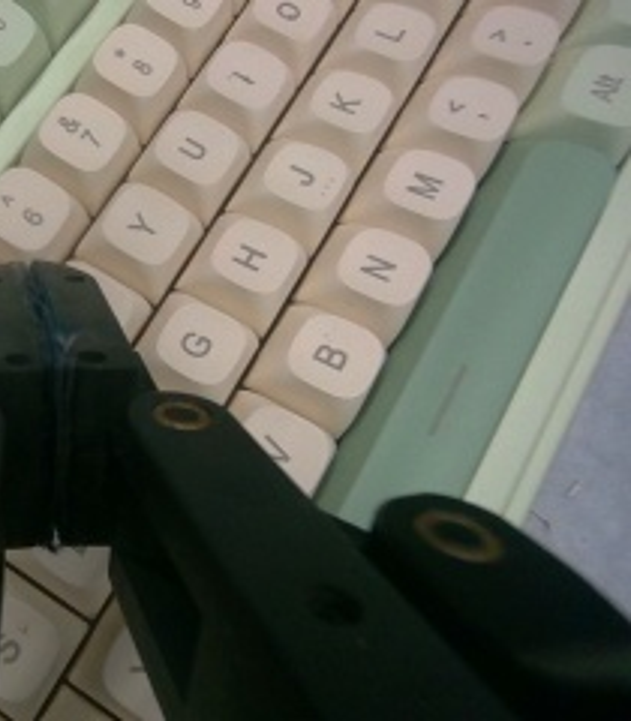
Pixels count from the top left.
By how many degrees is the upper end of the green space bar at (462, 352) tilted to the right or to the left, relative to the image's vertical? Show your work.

Ends: upper (574, 144); lower (368, 530)
Result: Right by 28°.

